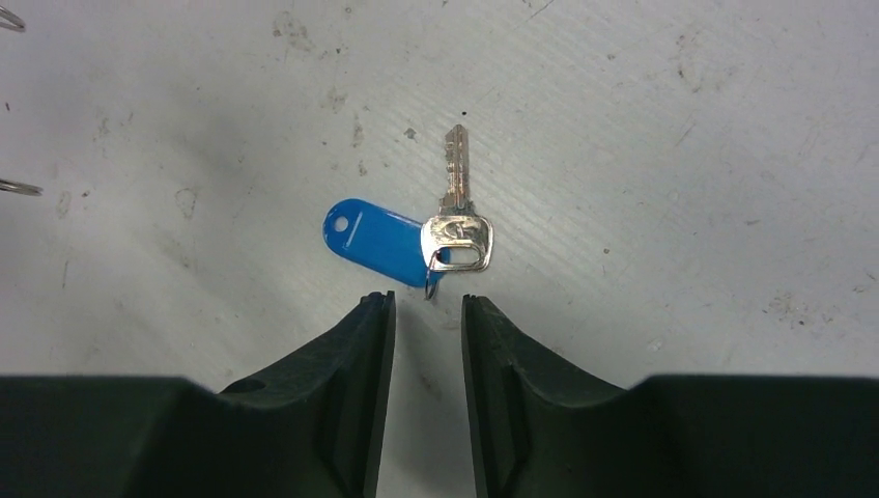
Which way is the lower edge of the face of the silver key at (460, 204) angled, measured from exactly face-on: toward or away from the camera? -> toward
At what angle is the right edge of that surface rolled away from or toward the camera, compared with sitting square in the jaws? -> toward by 3 deg
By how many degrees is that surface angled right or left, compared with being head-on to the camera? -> 0 deg
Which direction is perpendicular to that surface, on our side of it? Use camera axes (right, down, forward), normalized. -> x=-0.04, y=-0.12, z=-0.99
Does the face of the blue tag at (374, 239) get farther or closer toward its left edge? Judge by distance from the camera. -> farther
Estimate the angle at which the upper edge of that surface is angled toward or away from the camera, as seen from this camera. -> away by 8 deg
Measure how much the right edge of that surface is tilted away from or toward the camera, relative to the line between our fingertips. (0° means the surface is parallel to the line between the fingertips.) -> toward by 11 deg
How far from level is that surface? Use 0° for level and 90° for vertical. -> 2 deg
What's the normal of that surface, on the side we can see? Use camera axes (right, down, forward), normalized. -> x=-0.17, y=-0.11, z=-0.98
